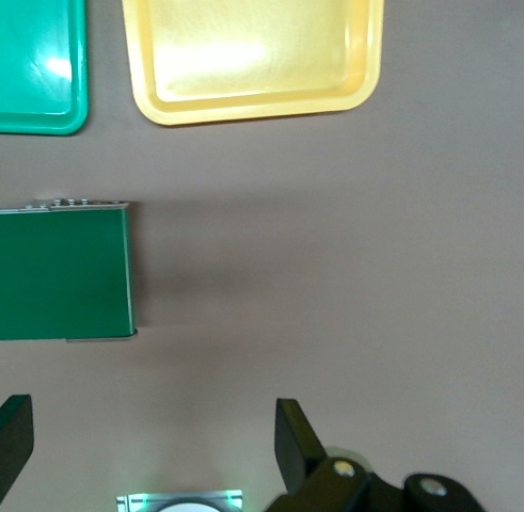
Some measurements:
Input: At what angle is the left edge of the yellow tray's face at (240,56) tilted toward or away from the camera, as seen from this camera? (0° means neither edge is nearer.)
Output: toward by 9°
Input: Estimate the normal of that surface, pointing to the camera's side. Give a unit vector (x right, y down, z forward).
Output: [0.20, 0.30, -0.93]
